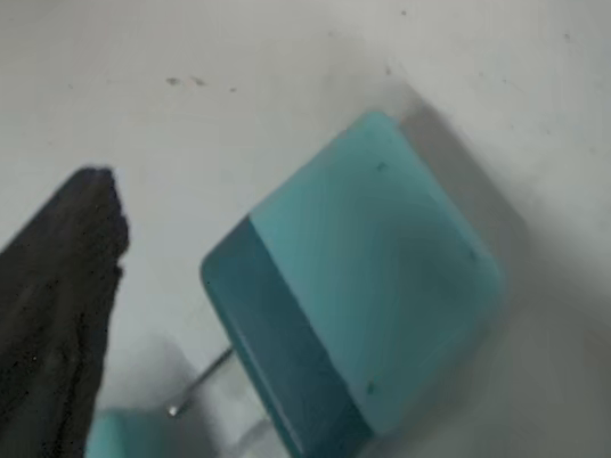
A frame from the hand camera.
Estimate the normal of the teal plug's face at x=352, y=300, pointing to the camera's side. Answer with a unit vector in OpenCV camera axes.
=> [-0.20, -0.17, -0.97]
